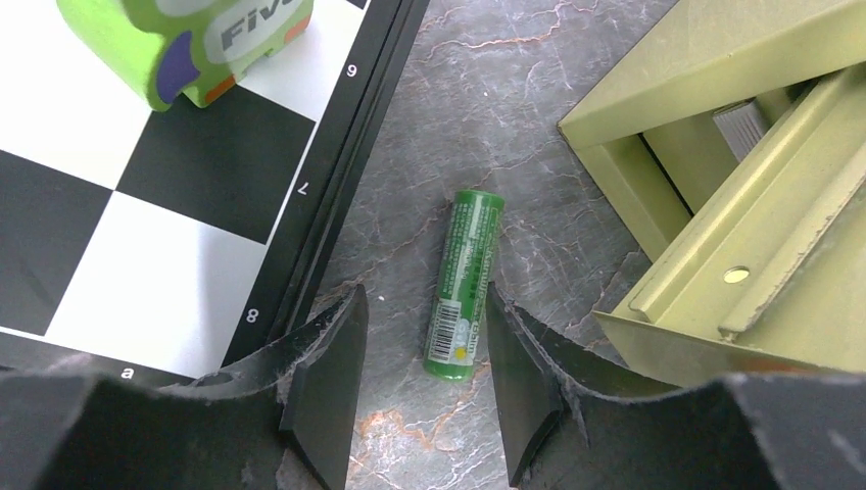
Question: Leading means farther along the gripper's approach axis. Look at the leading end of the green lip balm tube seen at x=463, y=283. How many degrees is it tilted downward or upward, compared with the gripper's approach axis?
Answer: Upward by 30 degrees

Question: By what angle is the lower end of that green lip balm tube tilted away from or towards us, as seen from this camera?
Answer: Towards us by 6 degrees

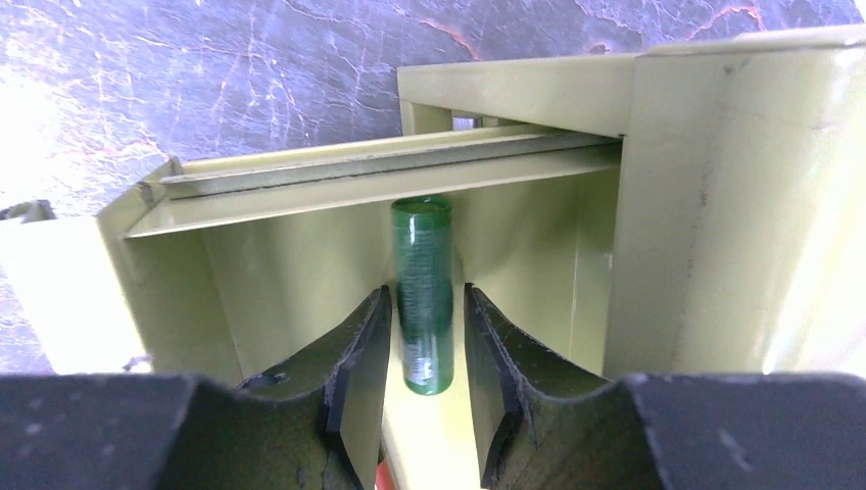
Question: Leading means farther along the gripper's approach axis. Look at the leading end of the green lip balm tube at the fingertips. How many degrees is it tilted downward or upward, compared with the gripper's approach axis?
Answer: Upward by 61 degrees

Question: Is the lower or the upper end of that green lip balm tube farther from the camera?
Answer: The lower end

